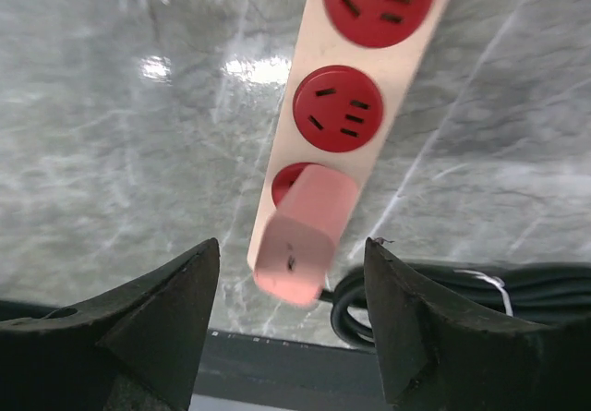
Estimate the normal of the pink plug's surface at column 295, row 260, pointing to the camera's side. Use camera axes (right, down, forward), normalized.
x=-0.21, y=0.43, z=-0.88

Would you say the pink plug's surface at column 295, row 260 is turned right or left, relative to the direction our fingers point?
left

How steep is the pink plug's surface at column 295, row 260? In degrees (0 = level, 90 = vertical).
11°

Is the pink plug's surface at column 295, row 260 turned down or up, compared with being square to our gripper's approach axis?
up

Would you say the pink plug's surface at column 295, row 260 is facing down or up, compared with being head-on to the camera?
down

